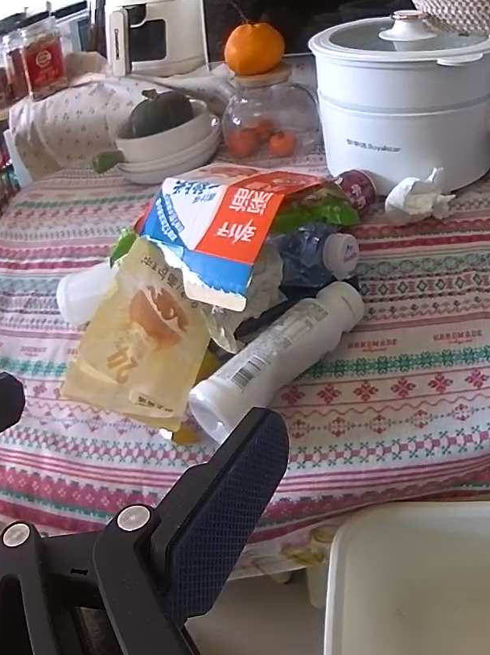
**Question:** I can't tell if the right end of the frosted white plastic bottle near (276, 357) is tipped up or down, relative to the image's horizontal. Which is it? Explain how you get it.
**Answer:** Ends: right (357, 292); left (196, 422)
Result: Up

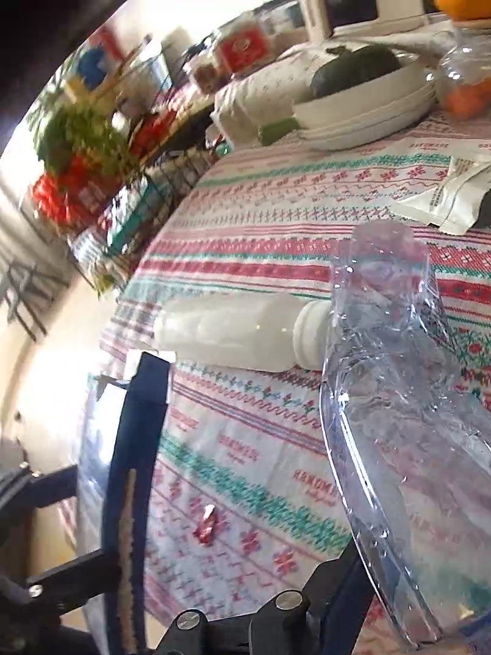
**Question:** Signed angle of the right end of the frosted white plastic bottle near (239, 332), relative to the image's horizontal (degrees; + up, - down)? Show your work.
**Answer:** Ends: right (327, 336); left (154, 330)
Result: -2

